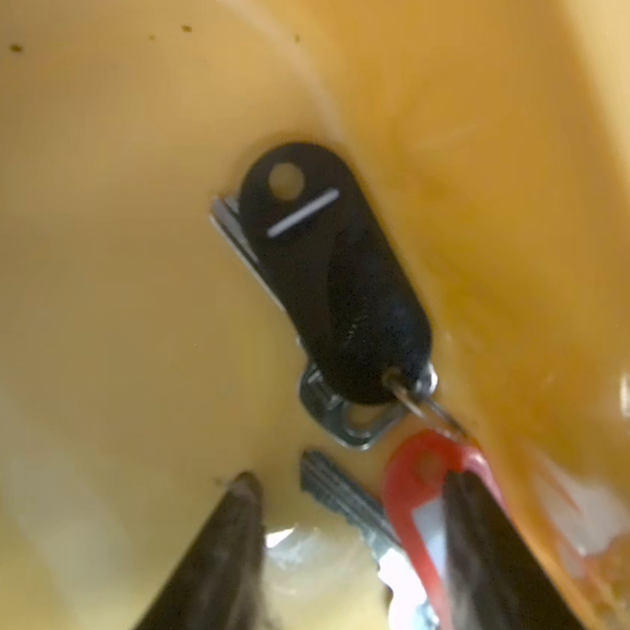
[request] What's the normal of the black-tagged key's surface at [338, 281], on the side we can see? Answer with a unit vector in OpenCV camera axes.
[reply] x=0.03, y=0.28, z=-0.96
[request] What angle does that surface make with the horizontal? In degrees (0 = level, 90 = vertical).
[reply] 2 deg
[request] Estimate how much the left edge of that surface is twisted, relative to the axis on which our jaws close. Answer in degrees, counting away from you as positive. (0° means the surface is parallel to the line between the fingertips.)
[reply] -6
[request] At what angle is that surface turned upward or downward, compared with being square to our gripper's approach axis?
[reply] Upward by 22 deg
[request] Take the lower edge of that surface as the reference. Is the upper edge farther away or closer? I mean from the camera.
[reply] Closer
